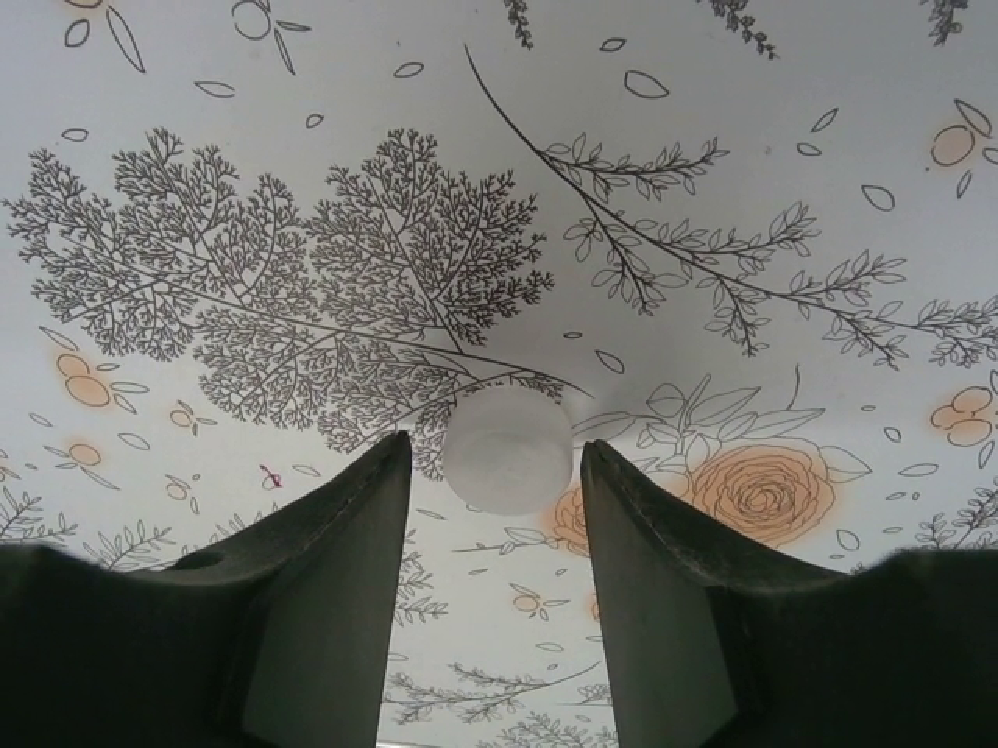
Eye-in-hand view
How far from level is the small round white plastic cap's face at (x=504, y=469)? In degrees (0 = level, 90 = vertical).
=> 10 degrees
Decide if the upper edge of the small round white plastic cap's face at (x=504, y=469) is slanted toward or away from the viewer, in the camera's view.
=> toward the viewer
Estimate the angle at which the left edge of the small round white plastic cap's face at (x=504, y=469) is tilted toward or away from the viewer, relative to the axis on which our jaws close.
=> 1 degree away from the viewer
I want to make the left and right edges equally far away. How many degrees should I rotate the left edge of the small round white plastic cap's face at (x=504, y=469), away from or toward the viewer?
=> turn it 1 degree toward the viewer
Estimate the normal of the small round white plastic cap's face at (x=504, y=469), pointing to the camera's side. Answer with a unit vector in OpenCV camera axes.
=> [-0.03, 0.38, -0.92]
